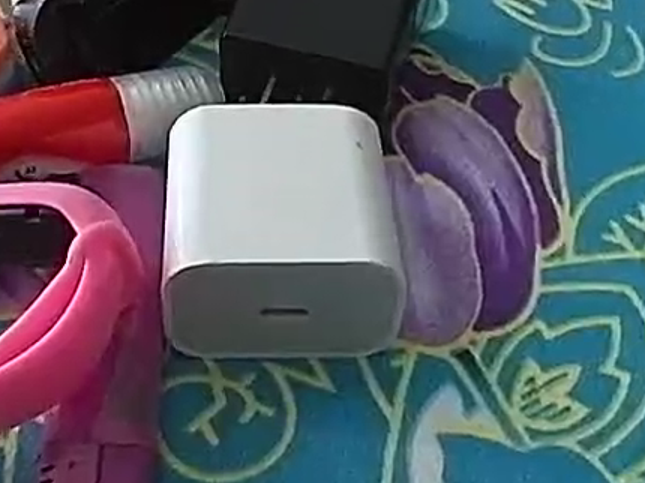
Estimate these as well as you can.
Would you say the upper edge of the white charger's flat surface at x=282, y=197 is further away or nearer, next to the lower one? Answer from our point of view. further away
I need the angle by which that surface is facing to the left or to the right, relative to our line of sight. to the right by 1°
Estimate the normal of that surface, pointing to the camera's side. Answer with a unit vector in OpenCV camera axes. [0.04, -0.67, -0.74]
